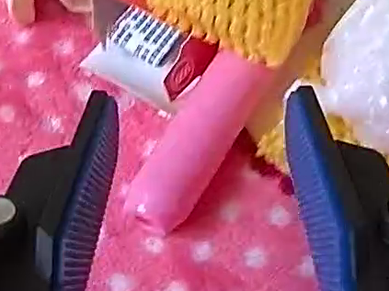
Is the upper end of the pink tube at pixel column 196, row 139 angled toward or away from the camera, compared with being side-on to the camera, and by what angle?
away by 21 degrees
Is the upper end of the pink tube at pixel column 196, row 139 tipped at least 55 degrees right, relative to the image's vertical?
no
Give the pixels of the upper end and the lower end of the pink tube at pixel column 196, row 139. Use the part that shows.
column 248, row 54 and column 143, row 223
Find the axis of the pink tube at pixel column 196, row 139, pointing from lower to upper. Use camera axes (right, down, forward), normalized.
[0.49, -0.80, 0.33]
